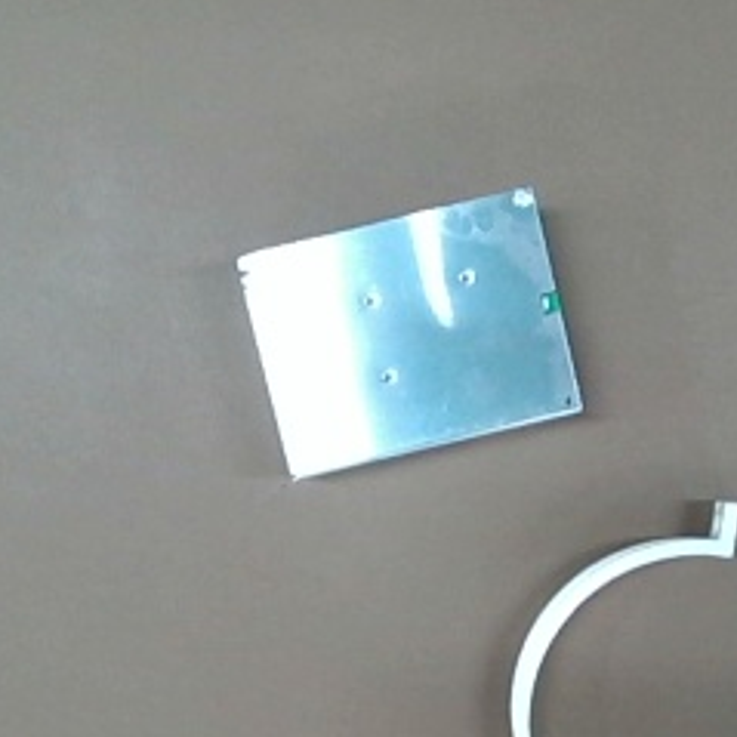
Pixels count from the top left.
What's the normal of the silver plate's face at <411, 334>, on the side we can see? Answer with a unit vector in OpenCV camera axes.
(-0.04, -0.02, -1.00)
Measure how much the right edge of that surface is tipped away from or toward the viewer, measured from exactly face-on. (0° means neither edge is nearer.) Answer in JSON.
{"direction": "none", "degrees": 0}
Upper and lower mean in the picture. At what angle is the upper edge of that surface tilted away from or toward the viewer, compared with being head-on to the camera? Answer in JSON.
{"direction": "away", "degrees": 3}
